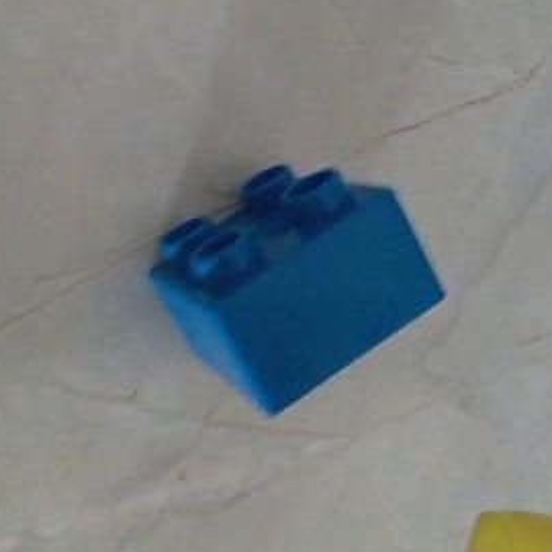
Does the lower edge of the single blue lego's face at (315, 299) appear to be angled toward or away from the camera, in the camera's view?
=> Away
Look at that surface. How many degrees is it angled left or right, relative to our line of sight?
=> 27° right
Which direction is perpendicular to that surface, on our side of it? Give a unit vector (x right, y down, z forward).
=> (0.40, 0.15, -0.90)
